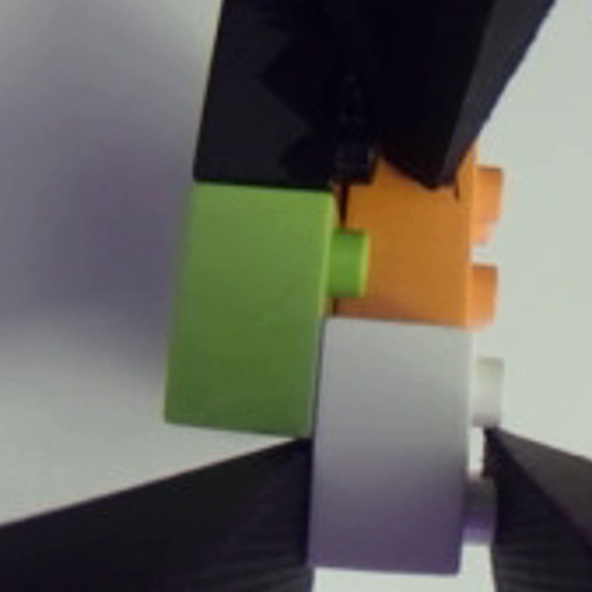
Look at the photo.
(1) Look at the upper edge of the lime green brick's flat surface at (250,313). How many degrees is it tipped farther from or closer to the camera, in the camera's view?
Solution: 3° farther
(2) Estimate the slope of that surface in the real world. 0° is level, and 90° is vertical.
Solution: 32°
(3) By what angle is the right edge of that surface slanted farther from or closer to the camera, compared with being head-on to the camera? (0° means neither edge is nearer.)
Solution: 8° closer
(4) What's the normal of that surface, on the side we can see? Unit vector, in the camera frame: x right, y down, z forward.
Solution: (-0.09, -0.08, -0.99)
